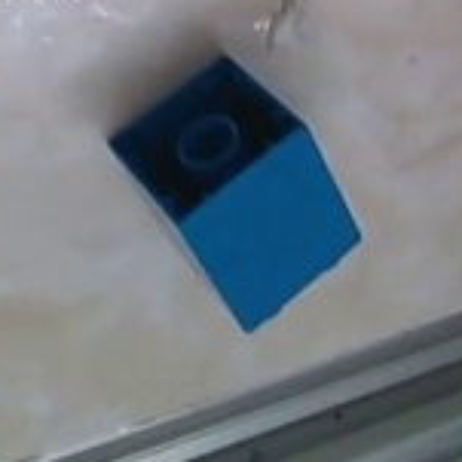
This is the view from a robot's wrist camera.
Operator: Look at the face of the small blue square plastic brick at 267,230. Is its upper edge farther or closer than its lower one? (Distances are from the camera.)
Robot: closer
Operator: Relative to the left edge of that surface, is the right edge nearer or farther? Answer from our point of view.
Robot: farther
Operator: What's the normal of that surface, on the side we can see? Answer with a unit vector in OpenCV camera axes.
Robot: (0.50, 0.54, -0.68)
